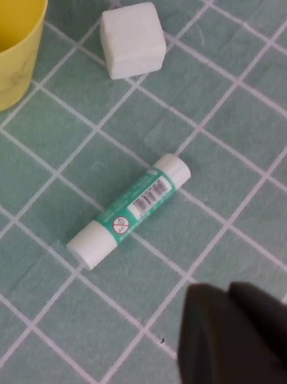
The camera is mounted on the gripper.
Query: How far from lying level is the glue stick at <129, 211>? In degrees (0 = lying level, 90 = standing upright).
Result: 0 deg
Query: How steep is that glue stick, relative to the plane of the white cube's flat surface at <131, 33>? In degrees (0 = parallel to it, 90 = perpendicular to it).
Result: 3 deg
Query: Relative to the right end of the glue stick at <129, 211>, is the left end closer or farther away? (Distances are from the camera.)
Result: closer
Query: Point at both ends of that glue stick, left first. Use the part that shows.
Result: <77, 259> and <182, 161>
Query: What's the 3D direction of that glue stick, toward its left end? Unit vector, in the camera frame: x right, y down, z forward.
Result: x=-0.67, y=0.65, z=-0.35
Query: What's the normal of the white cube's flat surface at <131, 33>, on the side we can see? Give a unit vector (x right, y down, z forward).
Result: x=0.15, y=-0.26, z=-0.95
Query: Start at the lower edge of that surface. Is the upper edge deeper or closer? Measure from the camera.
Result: deeper
